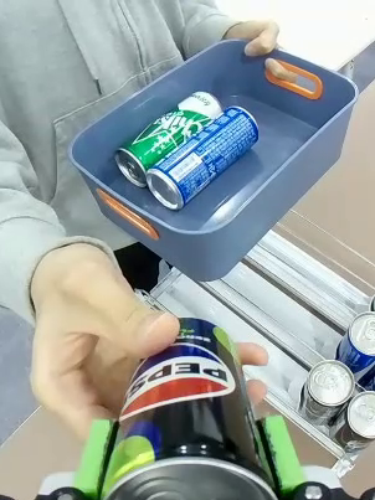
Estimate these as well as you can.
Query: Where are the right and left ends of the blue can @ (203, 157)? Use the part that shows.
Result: (252, 117) and (155, 197)
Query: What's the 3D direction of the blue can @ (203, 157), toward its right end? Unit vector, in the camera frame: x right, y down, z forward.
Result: x=0.68, y=-0.64, z=0.36
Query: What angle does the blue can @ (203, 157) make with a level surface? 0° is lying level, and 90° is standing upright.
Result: 3 degrees
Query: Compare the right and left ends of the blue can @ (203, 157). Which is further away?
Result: the right end
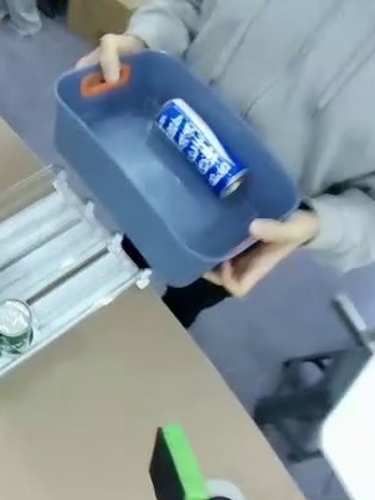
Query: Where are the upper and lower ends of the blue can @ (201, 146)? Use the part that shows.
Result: (163, 105) and (236, 189)
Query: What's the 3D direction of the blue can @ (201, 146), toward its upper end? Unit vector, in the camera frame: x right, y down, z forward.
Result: x=-0.60, y=-0.79, z=0.10
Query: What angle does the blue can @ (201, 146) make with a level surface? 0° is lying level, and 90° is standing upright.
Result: 2 degrees
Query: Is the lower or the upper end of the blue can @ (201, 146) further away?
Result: the upper end
